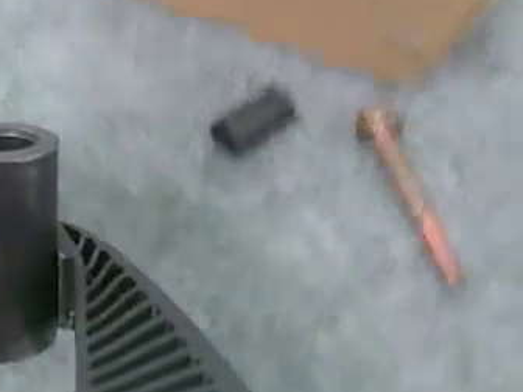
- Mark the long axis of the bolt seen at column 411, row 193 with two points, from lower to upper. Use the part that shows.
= column 457, row 284 and column 368, row 107
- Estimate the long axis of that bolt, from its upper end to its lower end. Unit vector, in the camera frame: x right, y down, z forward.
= (0.33, 0.90, -0.27)
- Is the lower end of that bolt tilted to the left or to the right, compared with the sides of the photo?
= right
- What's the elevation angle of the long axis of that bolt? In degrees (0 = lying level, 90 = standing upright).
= 4 degrees
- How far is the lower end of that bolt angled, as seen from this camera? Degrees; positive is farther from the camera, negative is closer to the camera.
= -13
